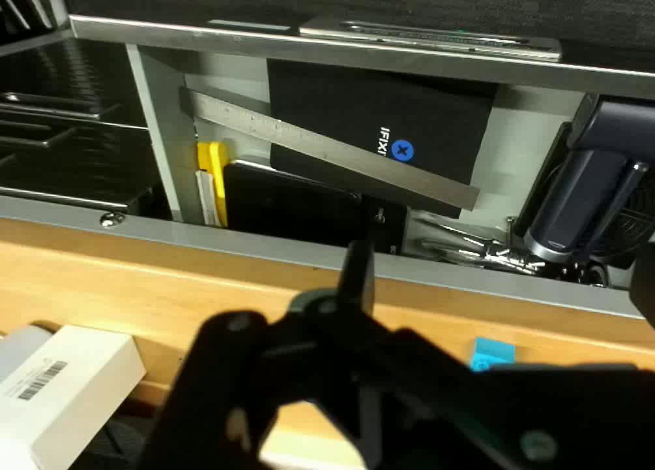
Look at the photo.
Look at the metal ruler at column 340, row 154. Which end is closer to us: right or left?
The right end.
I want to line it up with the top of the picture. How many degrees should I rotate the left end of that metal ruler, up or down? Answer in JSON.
{"turn": "down", "degrees": 20}
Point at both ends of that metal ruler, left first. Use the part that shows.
column 186, row 99 and column 475, row 202
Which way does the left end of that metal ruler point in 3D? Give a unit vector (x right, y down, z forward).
(-0.88, -0.34, 0.33)
